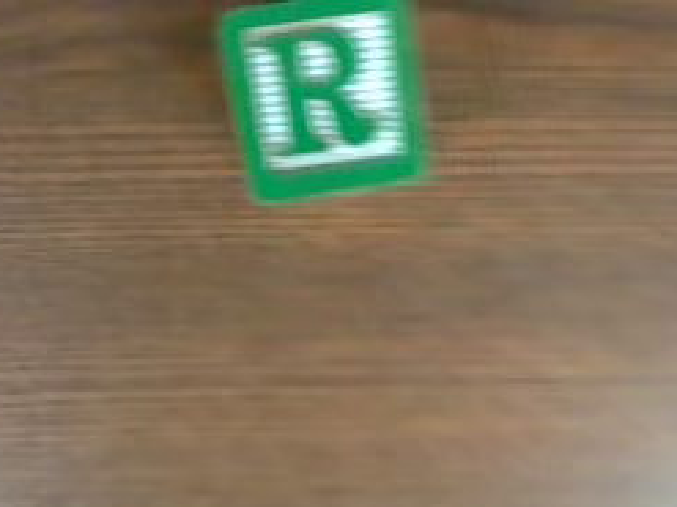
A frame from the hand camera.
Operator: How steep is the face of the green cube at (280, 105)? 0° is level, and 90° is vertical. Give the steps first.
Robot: Normal (right, down, forward): (0.07, 0.22, -0.97)
Up: (-0.01, 0.11, -0.99)
Result: 8°
